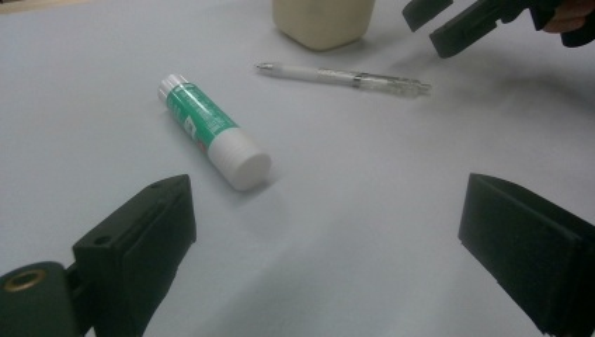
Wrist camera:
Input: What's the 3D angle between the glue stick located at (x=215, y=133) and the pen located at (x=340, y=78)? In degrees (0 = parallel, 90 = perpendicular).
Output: 45 degrees
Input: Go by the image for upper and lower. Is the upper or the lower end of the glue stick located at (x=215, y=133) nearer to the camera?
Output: lower
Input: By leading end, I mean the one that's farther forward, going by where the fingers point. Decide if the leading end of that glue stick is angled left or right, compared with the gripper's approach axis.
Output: left
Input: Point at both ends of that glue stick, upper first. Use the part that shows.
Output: (x=164, y=79) and (x=261, y=181)
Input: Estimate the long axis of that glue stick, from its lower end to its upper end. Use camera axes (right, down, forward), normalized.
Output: (-0.65, -0.60, 0.46)
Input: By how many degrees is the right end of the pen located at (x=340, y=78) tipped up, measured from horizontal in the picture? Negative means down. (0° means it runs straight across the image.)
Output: -7
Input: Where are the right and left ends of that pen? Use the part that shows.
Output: (x=429, y=89) and (x=255, y=67)
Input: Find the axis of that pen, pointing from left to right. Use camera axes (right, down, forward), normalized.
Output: (0.99, 0.12, 0.02)
